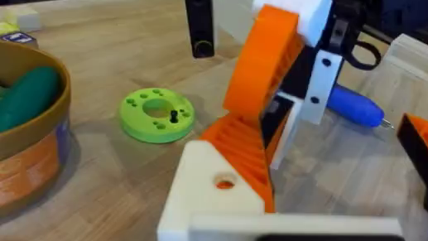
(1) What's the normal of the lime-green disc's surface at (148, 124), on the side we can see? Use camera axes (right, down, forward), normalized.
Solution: (0.17, -0.73, -0.66)
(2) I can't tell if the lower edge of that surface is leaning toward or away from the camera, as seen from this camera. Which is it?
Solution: toward the camera
